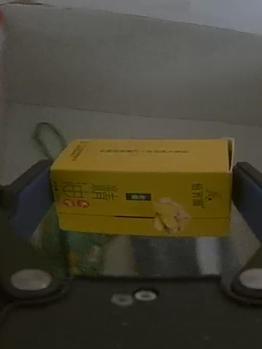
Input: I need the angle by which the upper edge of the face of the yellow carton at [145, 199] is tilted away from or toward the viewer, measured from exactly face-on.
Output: Toward the viewer by 34 deg.
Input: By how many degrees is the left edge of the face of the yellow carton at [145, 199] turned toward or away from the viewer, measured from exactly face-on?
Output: Away from the viewer by 7 deg.
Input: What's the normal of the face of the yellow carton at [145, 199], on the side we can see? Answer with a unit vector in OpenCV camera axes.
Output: (-0.14, 0.51, -0.85)
